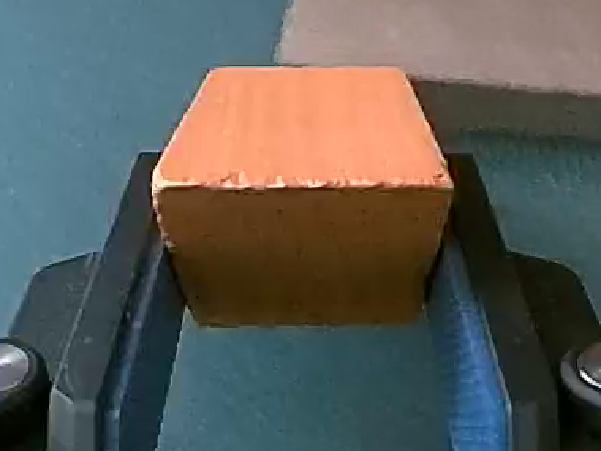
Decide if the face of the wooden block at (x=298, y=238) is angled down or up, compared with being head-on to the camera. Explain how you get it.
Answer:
Normal (right, down, forward): x=-0.01, y=0.72, z=-0.69
Result: Down
